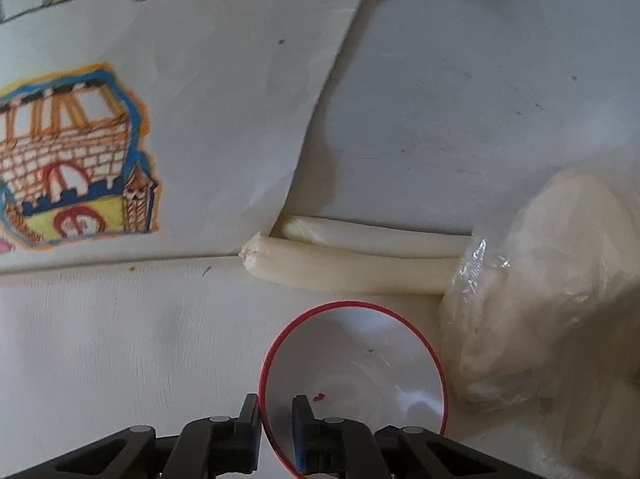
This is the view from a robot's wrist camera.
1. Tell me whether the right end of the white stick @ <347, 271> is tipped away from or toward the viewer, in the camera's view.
Away from the viewer
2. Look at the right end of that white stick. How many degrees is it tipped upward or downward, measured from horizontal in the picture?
Downward by 6°
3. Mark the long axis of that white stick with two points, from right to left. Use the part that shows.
<455, 284> and <238, 260>
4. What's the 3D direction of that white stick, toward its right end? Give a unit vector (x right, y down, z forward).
(0.96, 0.11, 0.26)
